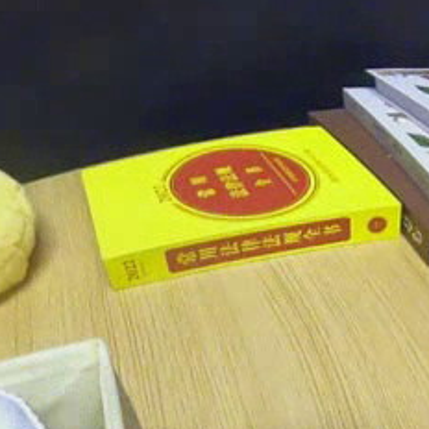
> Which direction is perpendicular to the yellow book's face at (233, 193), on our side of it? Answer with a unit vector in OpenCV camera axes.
(-0.12, -0.81, -0.57)
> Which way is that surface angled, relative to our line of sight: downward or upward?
Up
